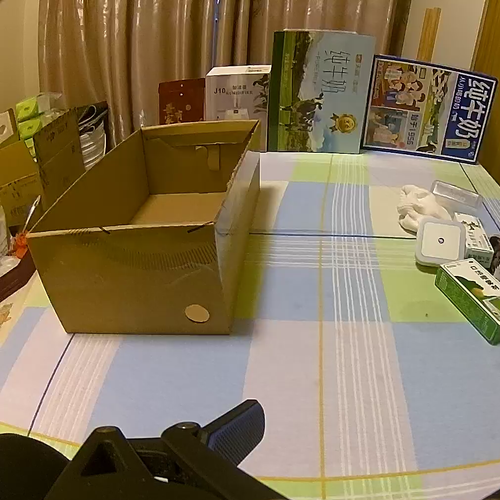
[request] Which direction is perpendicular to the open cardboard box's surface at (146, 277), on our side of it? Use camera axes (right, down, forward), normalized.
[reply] [-0.10, 0.56, -0.82]
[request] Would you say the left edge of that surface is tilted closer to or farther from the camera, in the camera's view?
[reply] farther from the camera
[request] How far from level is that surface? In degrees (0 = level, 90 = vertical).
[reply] 89°
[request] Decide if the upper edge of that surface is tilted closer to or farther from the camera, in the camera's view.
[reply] closer to the camera
